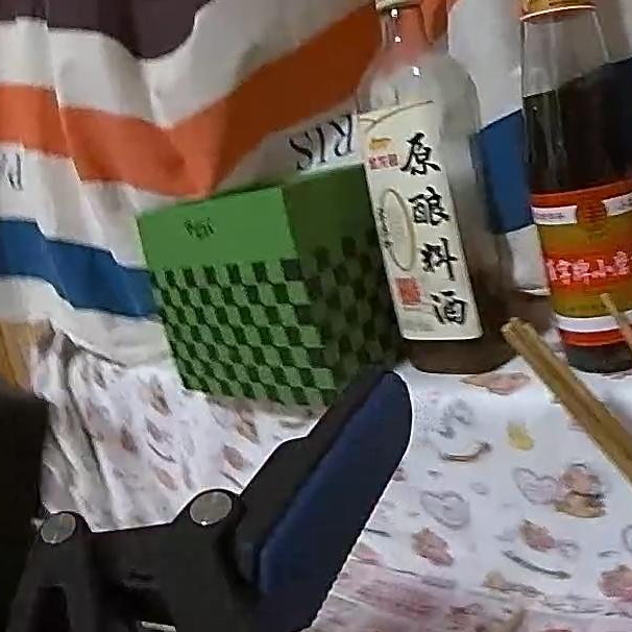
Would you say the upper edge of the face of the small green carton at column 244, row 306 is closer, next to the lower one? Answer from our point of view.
Yes

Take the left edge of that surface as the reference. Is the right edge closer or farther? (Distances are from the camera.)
Closer

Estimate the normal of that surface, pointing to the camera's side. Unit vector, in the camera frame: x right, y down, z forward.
(-0.64, 0.36, -0.68)

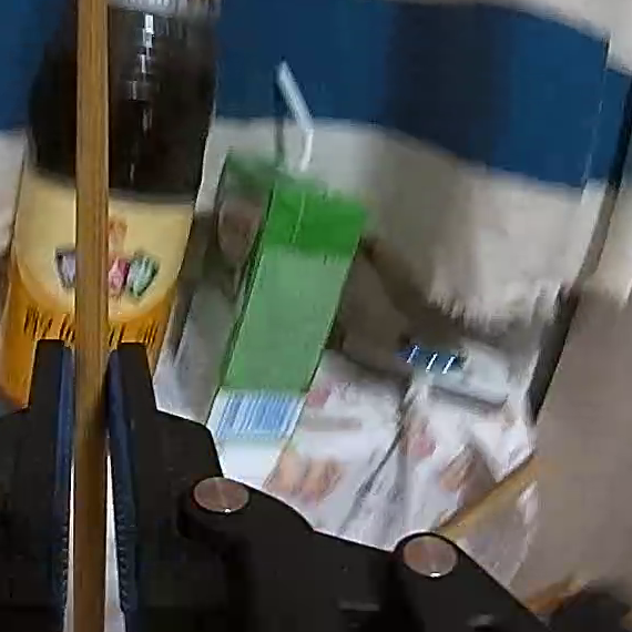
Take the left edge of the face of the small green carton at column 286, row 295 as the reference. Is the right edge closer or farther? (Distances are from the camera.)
Farther

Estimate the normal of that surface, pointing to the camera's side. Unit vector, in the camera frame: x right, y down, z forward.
(0.38, 0.40, -0.83)

